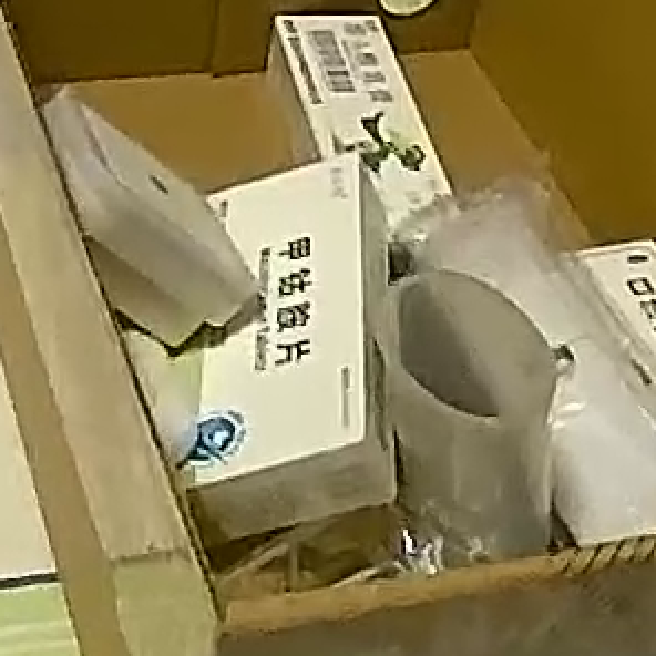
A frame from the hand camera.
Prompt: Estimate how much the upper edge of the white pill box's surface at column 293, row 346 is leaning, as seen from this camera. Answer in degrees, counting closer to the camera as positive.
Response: -47

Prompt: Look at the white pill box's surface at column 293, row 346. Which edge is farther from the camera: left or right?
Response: Left

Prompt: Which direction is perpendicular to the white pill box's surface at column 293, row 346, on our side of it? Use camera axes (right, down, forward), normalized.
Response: (-0.32, -0.70, -0.64)

